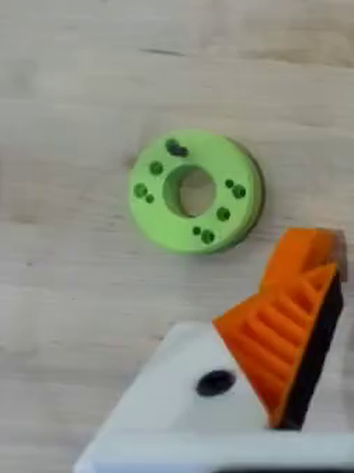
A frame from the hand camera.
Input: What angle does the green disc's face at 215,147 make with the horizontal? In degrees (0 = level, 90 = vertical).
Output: 0°.
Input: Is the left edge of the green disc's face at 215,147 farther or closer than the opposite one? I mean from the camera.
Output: Farther.
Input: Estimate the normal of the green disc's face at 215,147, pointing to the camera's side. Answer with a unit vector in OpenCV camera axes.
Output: x=-0.46, y=-0.04, z=-0.88
